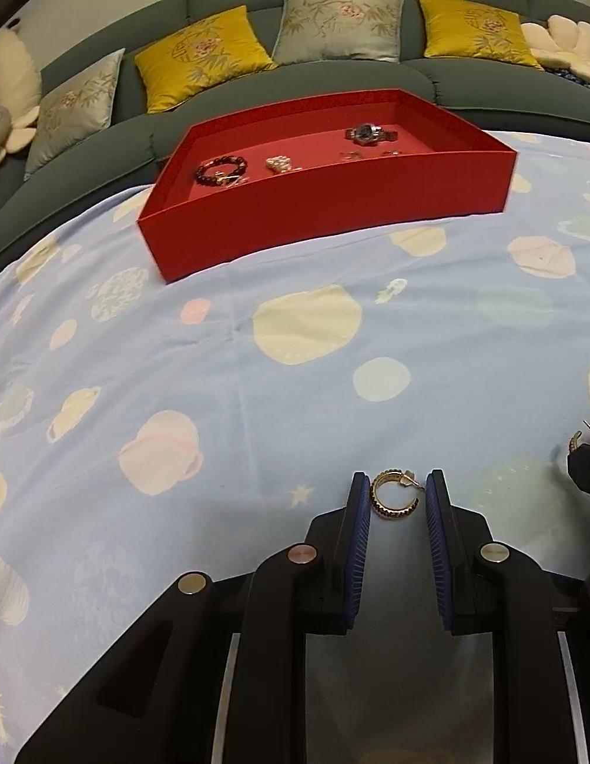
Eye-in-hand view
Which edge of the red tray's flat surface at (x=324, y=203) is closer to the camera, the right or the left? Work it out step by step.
Normal (right, down, forward): x=0.17, y=0.80, z=-0.57
Result: Left.
